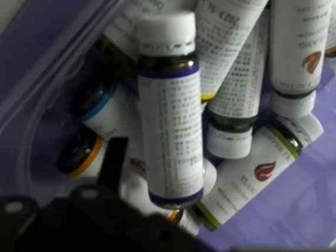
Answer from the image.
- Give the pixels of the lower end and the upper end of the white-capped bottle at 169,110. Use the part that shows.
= 175,208 and 163,13
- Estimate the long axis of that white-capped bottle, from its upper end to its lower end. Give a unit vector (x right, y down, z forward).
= x=0.06, y=0.92, z=0.40
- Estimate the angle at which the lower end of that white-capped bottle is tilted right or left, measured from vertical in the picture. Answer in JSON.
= {"direction": "right", "degrees": 3}
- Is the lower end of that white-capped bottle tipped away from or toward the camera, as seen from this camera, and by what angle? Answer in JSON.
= {"direction": "away", "degrees": 23}
